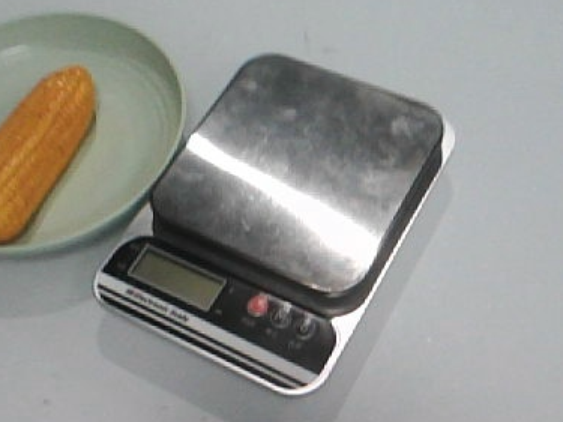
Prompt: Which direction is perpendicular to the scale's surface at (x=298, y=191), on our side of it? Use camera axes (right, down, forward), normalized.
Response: [-0.06, -0.58, -0.81]

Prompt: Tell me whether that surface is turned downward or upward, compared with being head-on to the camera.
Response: Upward.

